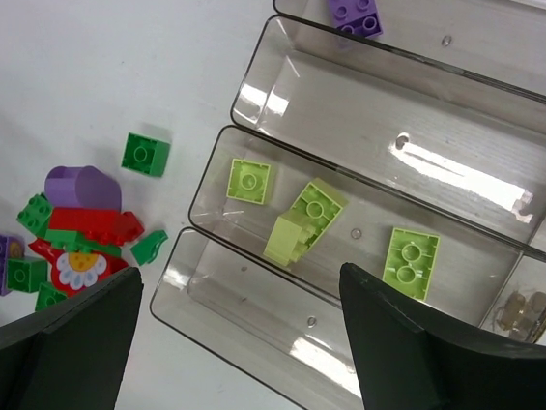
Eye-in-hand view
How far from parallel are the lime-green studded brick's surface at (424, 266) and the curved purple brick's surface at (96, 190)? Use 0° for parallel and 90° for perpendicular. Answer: 90°
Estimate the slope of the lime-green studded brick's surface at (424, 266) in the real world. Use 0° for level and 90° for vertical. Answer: 2°
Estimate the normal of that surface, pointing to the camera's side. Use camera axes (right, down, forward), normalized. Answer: x=-0.24, y=-0.02, z=-0.97
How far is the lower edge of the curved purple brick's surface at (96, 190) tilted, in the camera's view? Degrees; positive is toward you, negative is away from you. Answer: 4
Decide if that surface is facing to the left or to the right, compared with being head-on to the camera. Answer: Right
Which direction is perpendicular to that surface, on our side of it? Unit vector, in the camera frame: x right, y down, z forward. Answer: x=0.97, y=-0.02, z=-0.24
